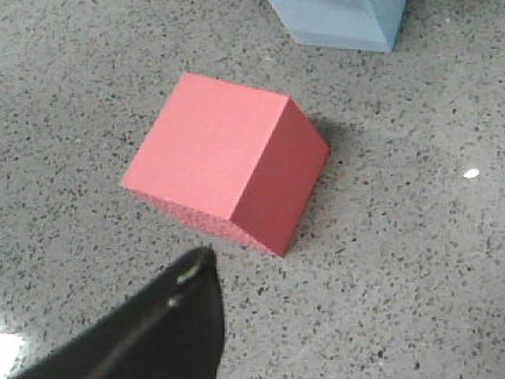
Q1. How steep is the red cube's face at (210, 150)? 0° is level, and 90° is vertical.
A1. 0°.

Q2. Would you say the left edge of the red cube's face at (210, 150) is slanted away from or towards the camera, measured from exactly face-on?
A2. Away from the camera.

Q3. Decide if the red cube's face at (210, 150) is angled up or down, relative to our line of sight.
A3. Up.

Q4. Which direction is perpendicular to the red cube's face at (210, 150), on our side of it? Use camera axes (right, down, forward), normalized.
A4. x=-0.40, y=-0.36, z=-0.84

